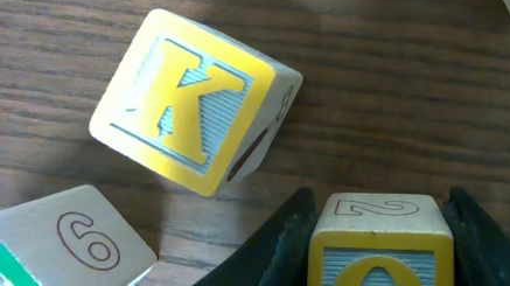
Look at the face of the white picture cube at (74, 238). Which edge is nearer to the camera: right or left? Left.
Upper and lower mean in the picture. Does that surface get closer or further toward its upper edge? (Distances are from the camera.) Further.
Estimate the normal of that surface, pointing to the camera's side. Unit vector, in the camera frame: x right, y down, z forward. x=0.68, y=-0.66, z=-0.31
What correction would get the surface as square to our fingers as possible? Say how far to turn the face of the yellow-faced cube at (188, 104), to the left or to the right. 0 degrees.
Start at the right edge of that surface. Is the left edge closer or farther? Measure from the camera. Farther.
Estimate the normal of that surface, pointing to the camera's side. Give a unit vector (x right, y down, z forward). x=-0.30, y=0.13, z=-0.95
